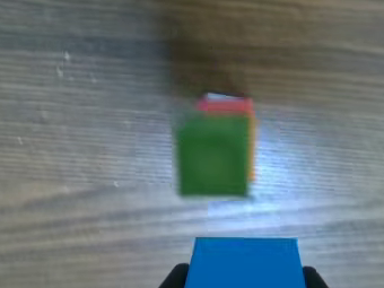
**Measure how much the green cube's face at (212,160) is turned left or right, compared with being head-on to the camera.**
6 degrees left

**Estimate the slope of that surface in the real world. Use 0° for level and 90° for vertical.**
7 degrees

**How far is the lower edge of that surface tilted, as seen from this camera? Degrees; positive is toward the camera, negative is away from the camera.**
-11

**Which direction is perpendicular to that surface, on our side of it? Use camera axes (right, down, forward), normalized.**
[-0.16, 0.14, -0.98]

